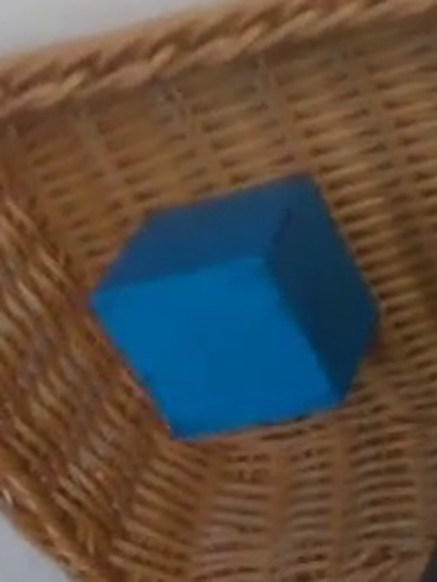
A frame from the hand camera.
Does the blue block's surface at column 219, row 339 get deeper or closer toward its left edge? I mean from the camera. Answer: deeper
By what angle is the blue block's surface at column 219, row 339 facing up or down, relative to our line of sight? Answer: 35 deg down
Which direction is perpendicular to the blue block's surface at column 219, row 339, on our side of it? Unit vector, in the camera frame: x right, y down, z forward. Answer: (-0.29, 0.53, -0.80)
